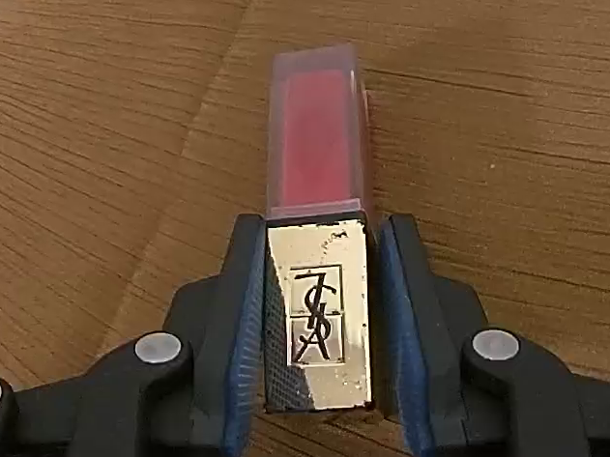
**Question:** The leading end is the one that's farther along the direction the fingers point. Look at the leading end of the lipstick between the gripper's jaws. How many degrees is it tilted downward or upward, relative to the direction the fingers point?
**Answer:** 36° up

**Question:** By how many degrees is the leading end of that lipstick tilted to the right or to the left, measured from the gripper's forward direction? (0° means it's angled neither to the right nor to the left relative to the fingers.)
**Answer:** 0°

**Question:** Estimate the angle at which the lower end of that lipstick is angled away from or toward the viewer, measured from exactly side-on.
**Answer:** 28° toward

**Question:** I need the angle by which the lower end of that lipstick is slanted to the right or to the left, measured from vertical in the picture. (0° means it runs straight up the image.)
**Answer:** 0°

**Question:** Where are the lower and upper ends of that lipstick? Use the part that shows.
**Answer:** <319, 411> and <318, 44>

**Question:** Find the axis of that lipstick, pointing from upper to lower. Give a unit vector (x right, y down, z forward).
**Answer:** x=-0.01, y=0.91, z=-0.42

